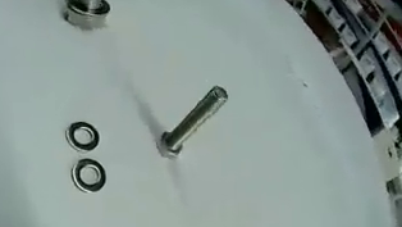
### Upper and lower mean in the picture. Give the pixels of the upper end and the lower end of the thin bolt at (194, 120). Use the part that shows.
(224, 89) and (164, 150)

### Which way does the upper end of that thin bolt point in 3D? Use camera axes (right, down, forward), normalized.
(0.57, -0.54, -0.61)

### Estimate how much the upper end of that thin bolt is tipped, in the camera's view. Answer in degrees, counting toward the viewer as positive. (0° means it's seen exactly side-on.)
41

